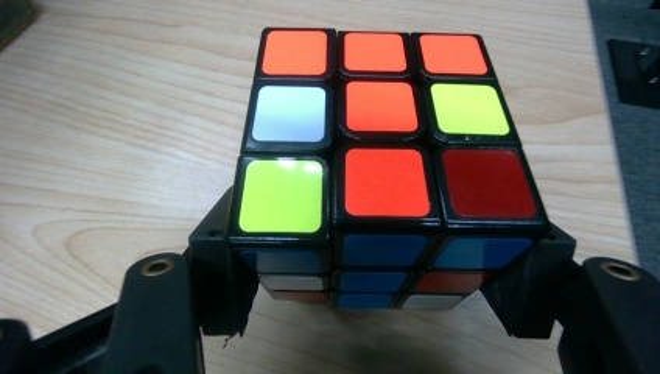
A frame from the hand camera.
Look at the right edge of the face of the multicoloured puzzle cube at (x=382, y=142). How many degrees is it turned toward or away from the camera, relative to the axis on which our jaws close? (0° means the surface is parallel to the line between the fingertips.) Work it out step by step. Normal (right, down, forward): [-0.03, -0.48, -0.88]
Line between the fingertips: [1.00, 0.01, 0.01]
Result: 2 deg toward the camera
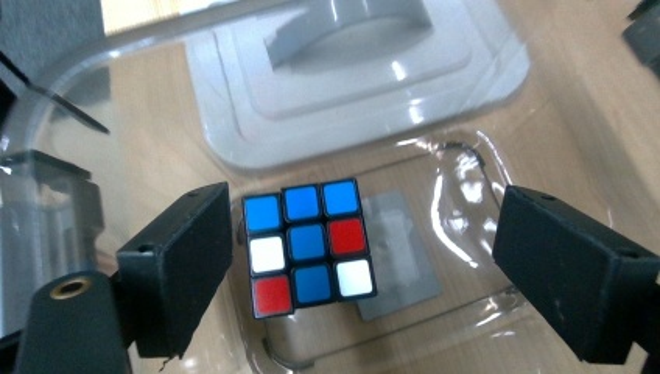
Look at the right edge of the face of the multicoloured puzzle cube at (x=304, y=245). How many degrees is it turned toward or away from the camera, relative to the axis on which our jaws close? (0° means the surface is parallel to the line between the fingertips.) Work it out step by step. Normal (right, down, forward): [-0.01, -0.31, -0.95]
Line between the fingertips: [1.00, 0.01, 0.01]
Result: 1 deg toward the camera
